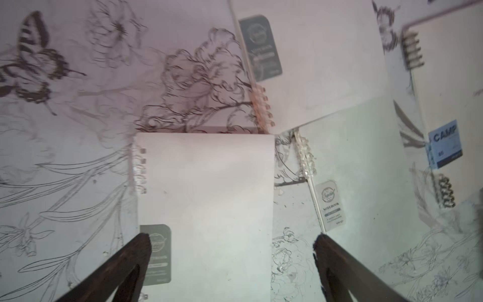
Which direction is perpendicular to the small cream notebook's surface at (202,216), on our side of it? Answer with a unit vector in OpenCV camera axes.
[0.23, 0.04, -0.97]
